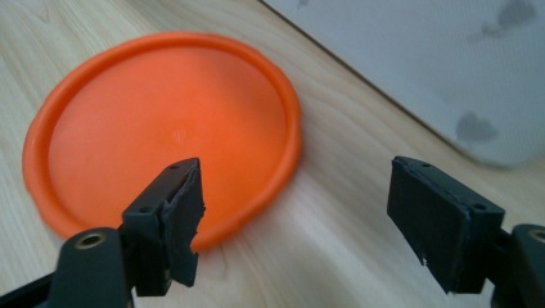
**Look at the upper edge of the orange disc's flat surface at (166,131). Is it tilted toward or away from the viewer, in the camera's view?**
away from the viewer

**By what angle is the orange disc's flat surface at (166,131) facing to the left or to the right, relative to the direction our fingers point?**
4° to the left

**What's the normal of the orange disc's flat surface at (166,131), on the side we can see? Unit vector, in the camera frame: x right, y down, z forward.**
x=-0.04, y=-0.45, z=-0.89

